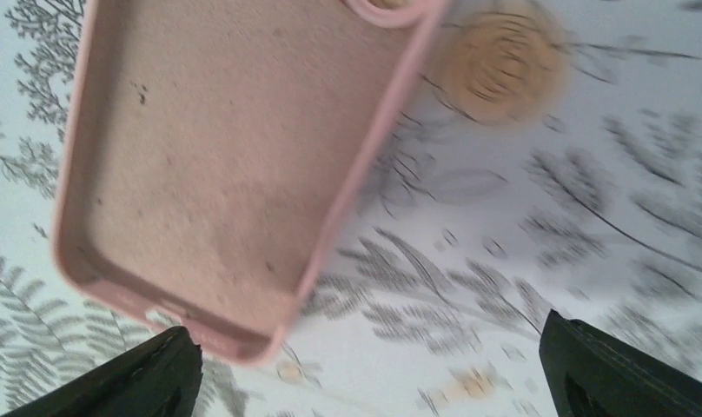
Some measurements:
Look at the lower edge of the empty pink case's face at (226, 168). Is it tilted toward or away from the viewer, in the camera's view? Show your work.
Normal (right, down, forward): [-0.13, 0.31, -0.94]
Result: Away.

